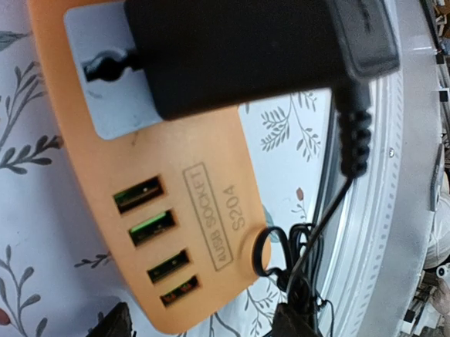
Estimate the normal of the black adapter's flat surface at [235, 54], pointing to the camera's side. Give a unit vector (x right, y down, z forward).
[-0.64, 0.35, -0.68]
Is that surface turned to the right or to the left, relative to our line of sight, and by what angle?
37° left
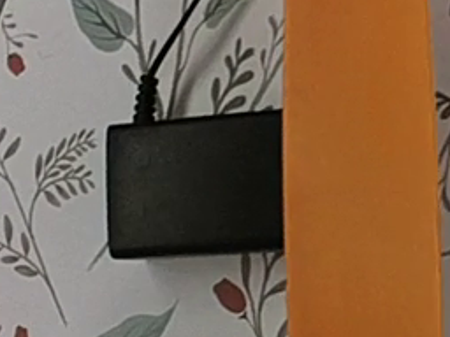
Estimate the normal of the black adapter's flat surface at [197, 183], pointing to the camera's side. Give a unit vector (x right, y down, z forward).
[-0.25, -0.14, -0.96]
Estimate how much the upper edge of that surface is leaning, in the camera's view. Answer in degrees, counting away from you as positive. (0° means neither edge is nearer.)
7
